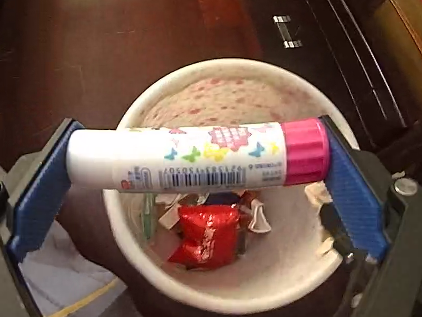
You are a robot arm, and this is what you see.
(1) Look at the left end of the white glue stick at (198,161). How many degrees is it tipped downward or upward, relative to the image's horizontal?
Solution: down by 2°
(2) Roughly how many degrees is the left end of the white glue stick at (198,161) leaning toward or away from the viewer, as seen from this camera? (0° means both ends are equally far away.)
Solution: 0°
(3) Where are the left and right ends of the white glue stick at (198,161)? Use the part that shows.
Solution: (66,157) and (328,150)
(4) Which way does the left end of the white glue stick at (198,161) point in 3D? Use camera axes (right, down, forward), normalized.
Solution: [-1.00, 0.04, -0.04]
